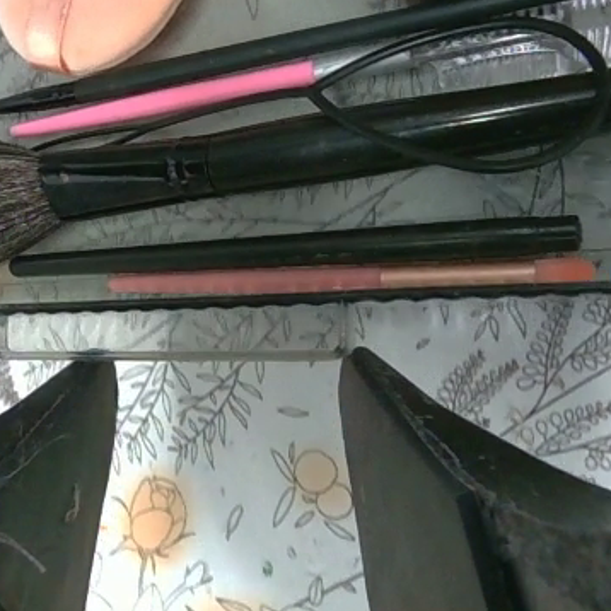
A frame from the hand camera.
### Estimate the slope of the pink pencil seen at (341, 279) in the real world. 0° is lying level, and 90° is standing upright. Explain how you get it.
Ends: right (594, 271); left (108, 286)
Axis, left to right (right, down, forward): x=0.93, y=-0.01, z=-0.36
Up: x=-0.35, y=0.00, z=-0.94
Result: 1 degree

